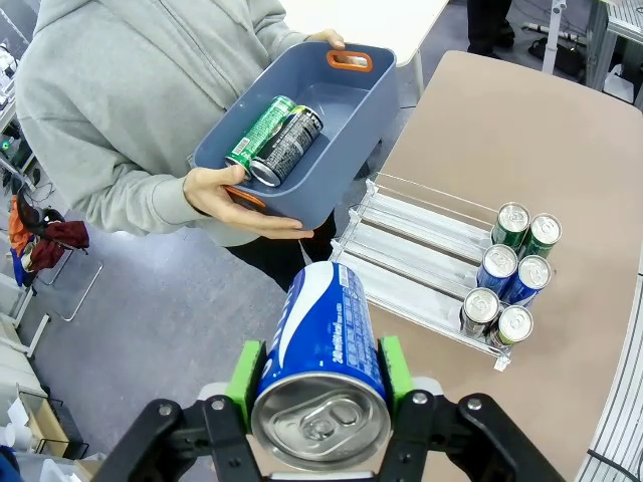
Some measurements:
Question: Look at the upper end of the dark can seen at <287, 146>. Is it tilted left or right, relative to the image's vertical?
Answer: Right

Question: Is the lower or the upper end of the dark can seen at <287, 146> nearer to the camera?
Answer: Lower

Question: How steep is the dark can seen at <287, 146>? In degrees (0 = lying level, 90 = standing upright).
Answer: 3°

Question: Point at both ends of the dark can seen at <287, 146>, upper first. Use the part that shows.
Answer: <313, 111> and <261, 182>

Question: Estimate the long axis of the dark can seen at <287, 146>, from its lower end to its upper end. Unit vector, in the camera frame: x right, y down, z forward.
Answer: [0.52, -0.83, 0.21]

